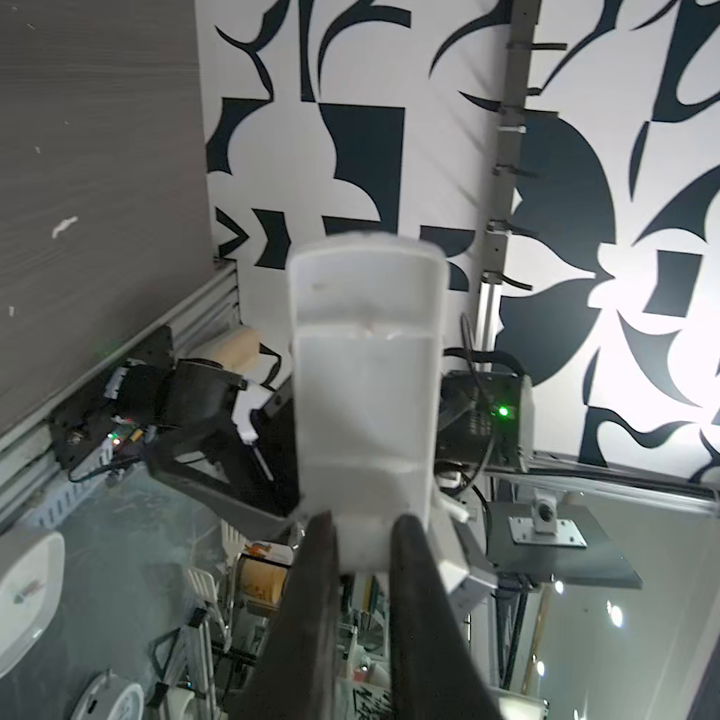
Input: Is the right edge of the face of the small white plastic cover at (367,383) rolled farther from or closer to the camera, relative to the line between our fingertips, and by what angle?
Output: closer to the camera by 3°
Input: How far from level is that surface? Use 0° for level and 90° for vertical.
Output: 80°
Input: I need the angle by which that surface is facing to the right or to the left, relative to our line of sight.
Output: to the left by 2°
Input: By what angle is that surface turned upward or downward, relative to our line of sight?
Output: downward by 29°
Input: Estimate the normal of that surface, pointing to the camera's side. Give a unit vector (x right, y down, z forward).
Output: x=-0.04, y=0.45, z=-0.89
